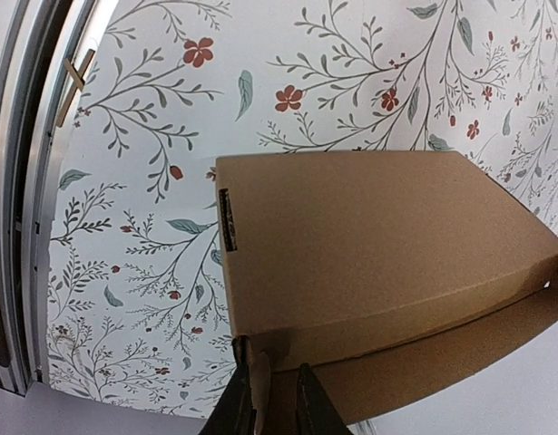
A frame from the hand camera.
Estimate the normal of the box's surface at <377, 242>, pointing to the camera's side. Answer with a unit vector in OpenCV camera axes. (0.06, -0.80, -0.60)
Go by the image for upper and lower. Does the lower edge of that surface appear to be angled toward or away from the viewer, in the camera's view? toward
